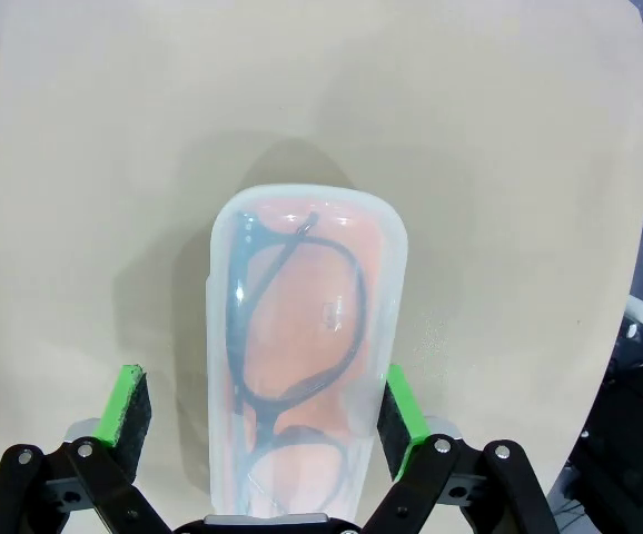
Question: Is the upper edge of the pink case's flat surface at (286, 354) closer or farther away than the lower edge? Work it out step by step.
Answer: Normal (right, down, forward): (0.07, 0.19, -0.98)
Result: Closer.

